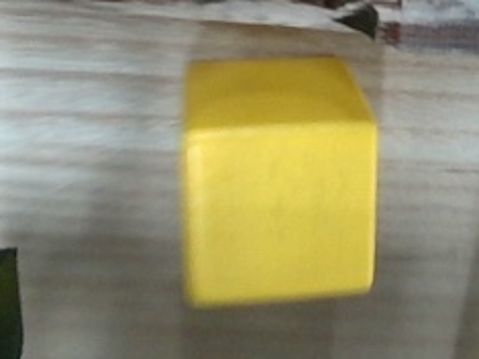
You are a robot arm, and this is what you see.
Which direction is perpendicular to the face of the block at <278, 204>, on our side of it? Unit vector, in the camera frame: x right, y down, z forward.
x=0.05, y=0.47, z=-0.88
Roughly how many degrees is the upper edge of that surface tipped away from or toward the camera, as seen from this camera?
Toward by 30°
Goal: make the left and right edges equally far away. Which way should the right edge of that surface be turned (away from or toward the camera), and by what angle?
Turn it toward the camera by 6°
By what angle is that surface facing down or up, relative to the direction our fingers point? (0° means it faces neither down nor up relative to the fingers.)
Down by 7°
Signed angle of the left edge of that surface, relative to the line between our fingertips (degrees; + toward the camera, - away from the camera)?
7
